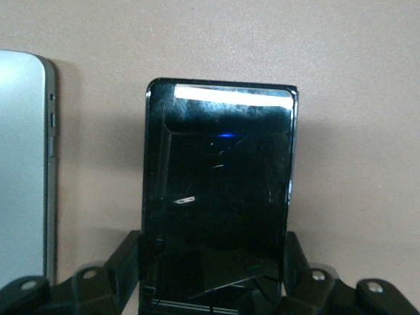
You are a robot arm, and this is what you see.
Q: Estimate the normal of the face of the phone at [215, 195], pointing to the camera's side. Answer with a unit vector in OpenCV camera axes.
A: x=-0.11, y=0.13, z=-0.99
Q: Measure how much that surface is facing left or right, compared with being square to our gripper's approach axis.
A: 2° left
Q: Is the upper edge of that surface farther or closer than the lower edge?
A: Closer
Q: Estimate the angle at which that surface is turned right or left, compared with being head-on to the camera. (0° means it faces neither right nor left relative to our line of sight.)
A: 5° left
